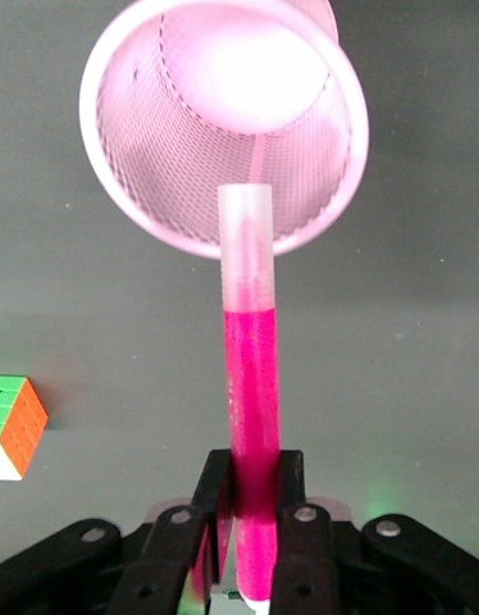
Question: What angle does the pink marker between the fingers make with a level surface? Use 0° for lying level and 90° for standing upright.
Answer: 35 degrees

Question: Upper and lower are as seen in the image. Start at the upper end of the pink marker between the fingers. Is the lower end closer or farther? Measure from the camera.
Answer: farther

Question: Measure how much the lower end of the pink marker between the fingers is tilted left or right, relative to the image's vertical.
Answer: right by 2 degrees

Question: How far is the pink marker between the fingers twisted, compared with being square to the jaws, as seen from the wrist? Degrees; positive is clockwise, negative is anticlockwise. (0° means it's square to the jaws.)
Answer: 0

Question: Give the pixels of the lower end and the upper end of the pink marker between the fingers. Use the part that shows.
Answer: (260, 610) and (245, 183)

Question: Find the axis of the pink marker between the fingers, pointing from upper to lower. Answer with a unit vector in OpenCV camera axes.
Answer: x=0.04, y=0.99, z=0.14

